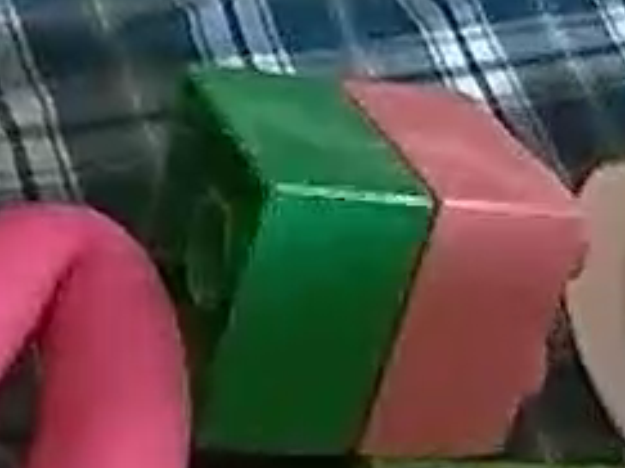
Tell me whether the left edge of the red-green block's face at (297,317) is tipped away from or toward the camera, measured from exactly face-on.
toward
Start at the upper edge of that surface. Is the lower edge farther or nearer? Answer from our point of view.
farther
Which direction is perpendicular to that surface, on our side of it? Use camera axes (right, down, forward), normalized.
[0.35, 0.46, -0.82]
